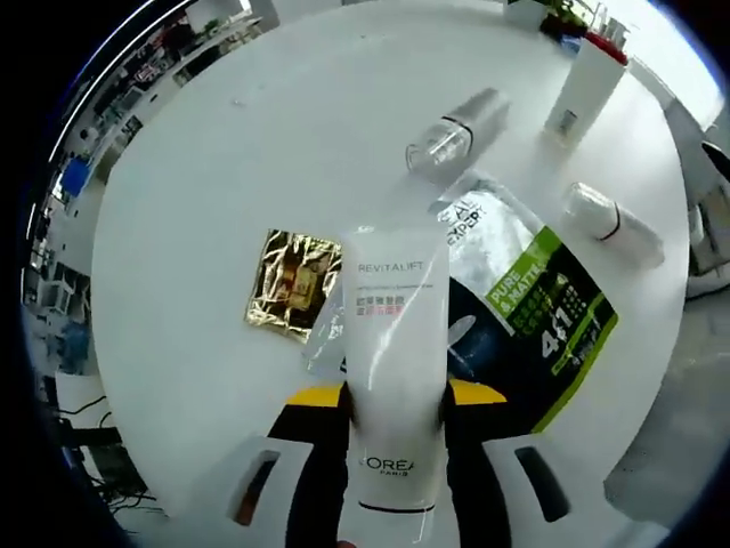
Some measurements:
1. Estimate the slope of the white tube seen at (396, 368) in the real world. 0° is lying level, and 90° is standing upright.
10°
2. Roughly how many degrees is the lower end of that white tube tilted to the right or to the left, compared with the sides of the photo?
To the right by 3°
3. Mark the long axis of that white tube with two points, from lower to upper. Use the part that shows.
(402, 511) and (388, 220)
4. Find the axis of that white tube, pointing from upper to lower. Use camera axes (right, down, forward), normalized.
x=0.04, y=0.99, z=-0.11
